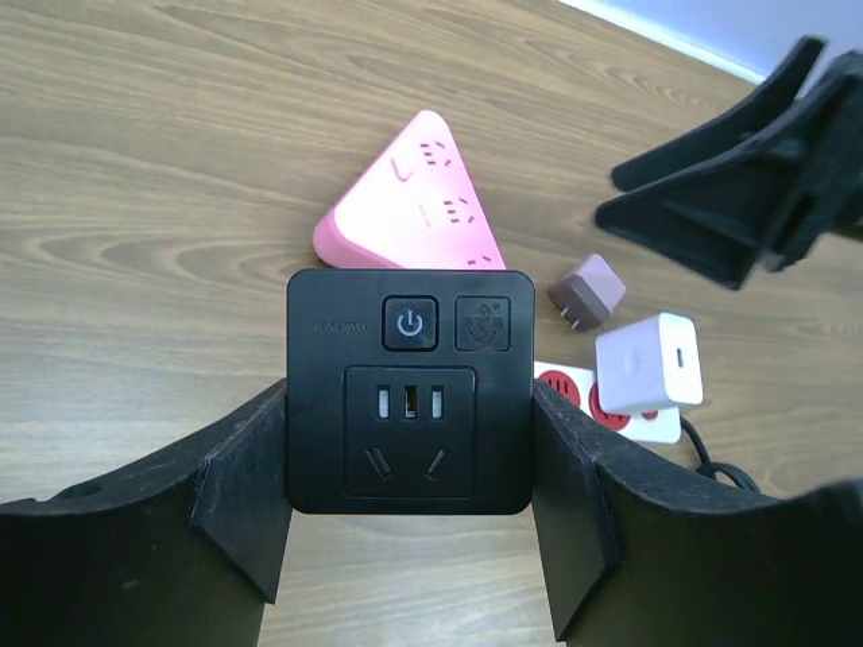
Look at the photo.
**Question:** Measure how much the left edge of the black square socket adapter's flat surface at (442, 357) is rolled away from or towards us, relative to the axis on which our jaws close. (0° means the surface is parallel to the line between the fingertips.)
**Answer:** 2° towards

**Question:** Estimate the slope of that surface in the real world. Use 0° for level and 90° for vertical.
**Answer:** 27°

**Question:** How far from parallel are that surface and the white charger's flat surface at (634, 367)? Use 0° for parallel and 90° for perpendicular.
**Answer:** 67°

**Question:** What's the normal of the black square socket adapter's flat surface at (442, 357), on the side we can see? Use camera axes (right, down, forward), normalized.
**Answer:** x=0.02, y=-0.05, z=-1.00

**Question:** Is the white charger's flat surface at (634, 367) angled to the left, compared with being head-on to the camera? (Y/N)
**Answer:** Y

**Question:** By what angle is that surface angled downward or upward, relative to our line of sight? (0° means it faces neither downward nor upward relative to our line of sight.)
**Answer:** 7° up

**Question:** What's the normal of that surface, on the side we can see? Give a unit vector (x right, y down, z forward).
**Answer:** x=-0.90, y=-0.14, z=-0.41

